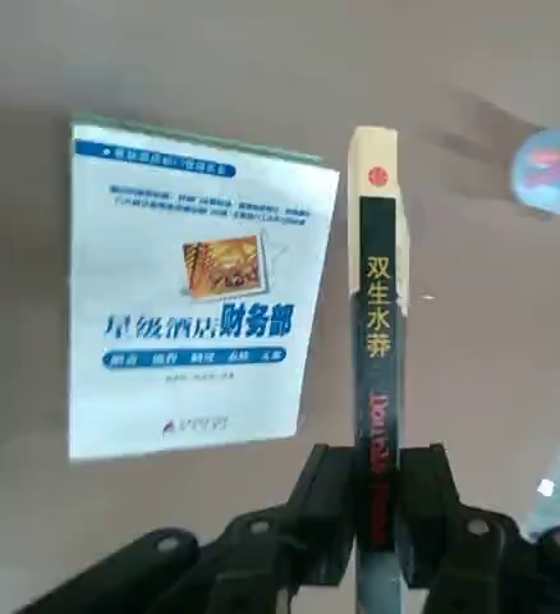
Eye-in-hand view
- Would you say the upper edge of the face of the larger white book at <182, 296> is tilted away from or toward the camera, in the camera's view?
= Toward the camera
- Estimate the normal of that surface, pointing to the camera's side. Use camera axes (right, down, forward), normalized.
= [0.28, 0.39, -0.87]
